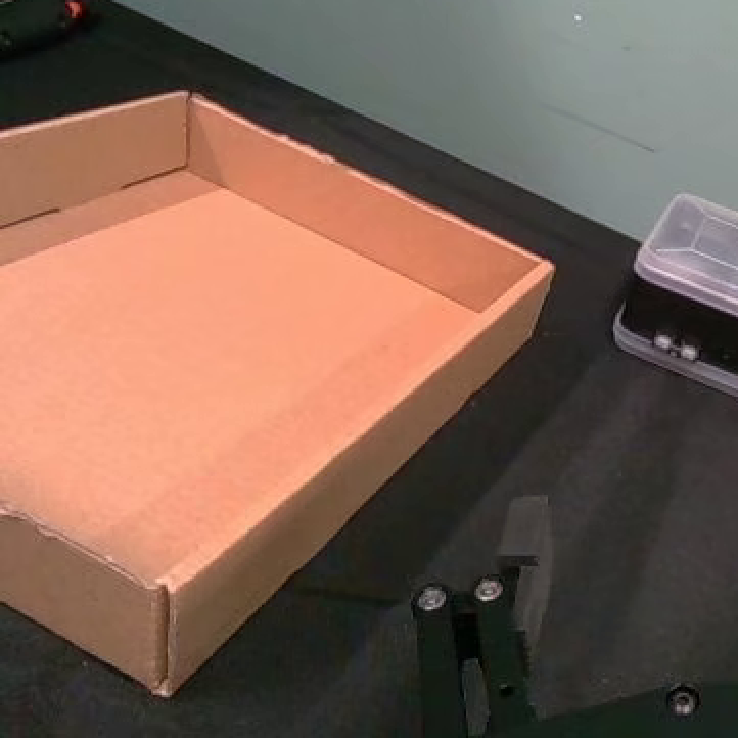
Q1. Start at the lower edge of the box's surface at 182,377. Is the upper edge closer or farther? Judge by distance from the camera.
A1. Farther

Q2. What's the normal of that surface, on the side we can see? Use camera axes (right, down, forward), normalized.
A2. x=0.13, y=-0.75, z=-0.64

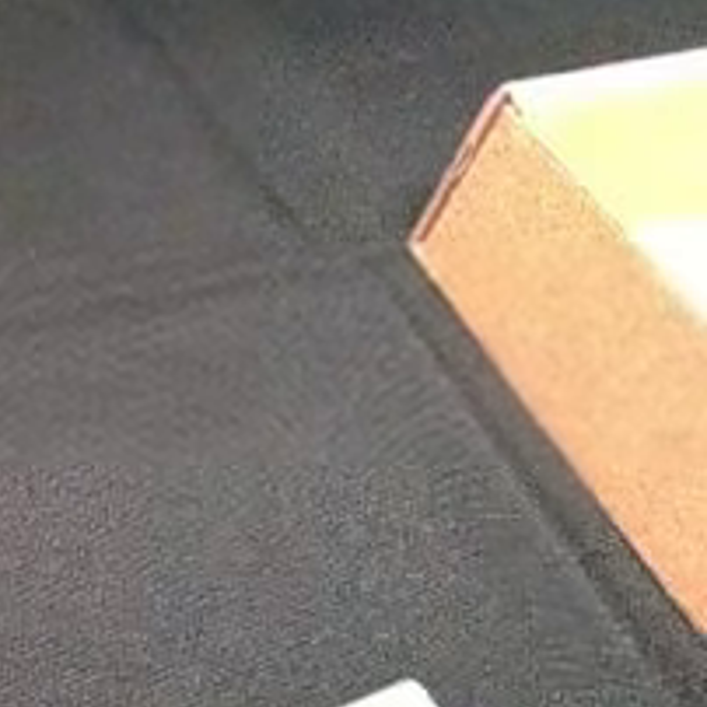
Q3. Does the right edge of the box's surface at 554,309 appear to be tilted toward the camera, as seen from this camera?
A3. Yes

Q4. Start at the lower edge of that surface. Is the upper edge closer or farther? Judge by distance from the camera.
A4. Closer

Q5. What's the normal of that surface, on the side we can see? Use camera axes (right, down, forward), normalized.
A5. x=-0.82, y=0.17, z=-0.54

